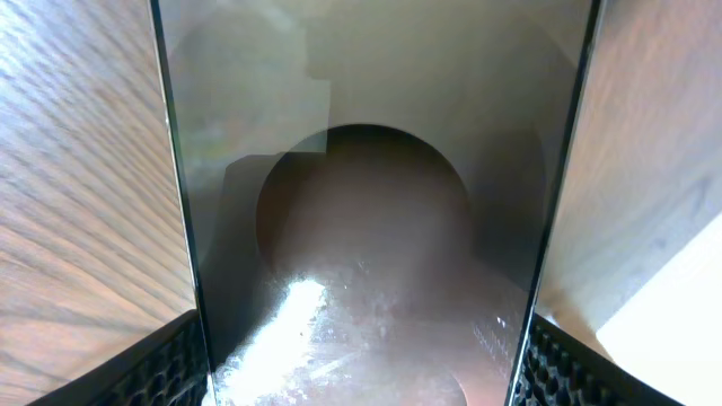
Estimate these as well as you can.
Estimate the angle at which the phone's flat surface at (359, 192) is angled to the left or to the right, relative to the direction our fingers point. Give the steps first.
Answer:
Normal (right, down, forward): [0.01, 0.27, -0.96]
Fingers: [0.01, -0.44, 0.90]
Result: 1° to the right
